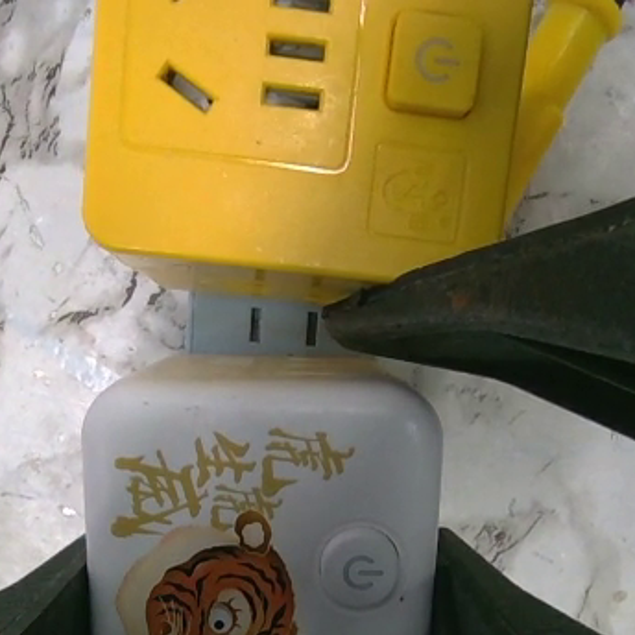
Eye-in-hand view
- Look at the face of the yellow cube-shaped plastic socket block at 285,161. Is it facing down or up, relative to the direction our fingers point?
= up
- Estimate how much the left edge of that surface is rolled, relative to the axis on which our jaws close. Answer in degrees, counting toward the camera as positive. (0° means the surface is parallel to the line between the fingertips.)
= 1
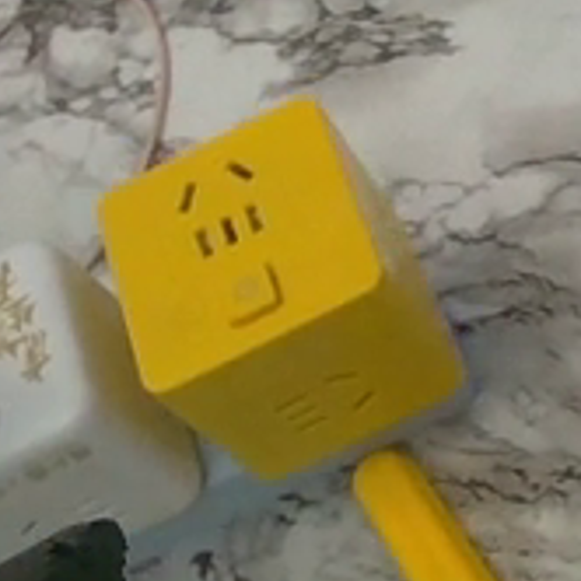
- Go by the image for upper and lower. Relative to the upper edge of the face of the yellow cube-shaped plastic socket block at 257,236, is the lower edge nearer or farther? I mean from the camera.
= nearer
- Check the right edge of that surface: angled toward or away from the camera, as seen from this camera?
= toward
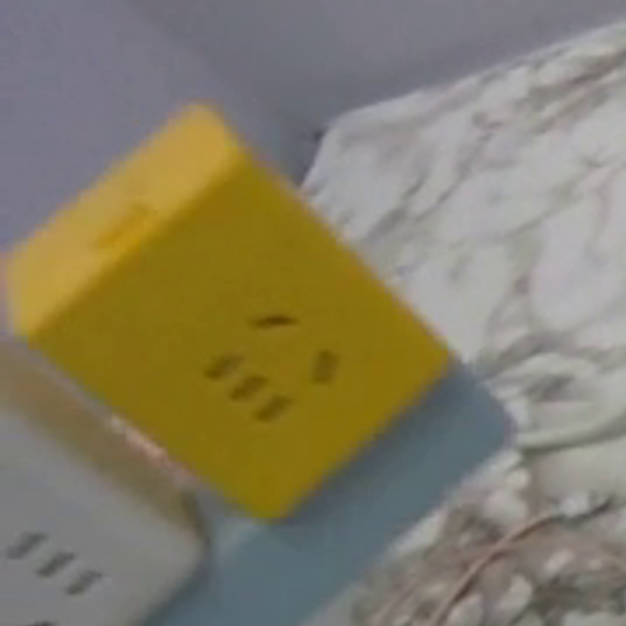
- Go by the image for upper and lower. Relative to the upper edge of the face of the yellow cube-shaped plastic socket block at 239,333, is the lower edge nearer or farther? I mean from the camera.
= farther
